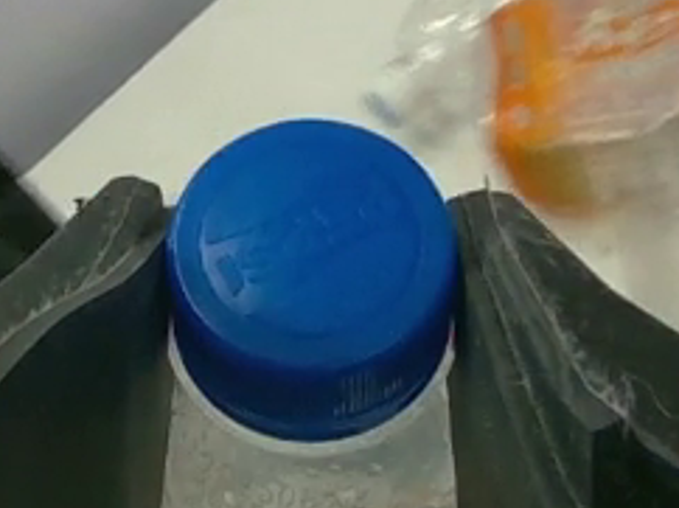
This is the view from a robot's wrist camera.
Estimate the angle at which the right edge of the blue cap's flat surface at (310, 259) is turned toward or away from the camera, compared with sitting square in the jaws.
Toward the camera by 2 degrees.
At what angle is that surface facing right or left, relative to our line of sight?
Left by 3 degrees.
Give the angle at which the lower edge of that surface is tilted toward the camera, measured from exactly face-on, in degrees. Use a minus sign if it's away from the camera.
26
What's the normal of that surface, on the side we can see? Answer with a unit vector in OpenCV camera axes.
(-0.03, -0.45, -0.89)
